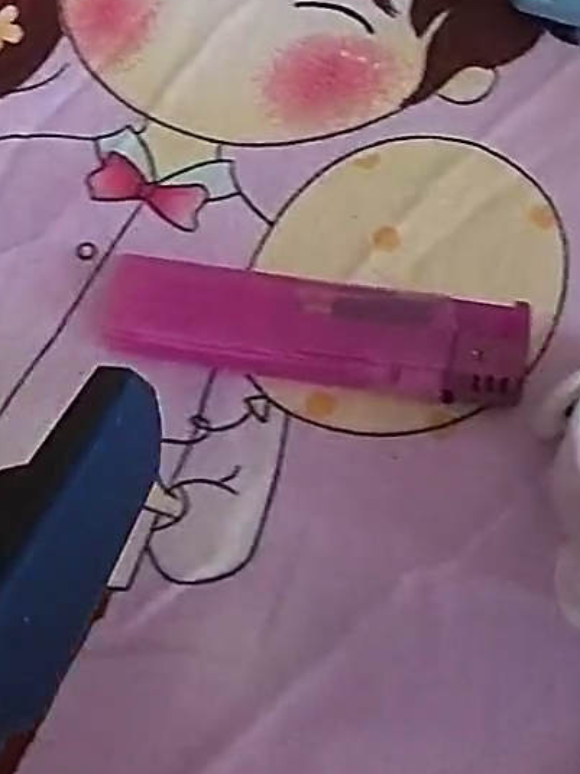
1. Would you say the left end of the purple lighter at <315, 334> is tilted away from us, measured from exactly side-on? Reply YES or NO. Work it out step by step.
Ends: left <101, 296>; right <531, 363>
Axis, right to left (right, down, forward): x=-0.97, y=-0.15, z=0.18
Result: YES
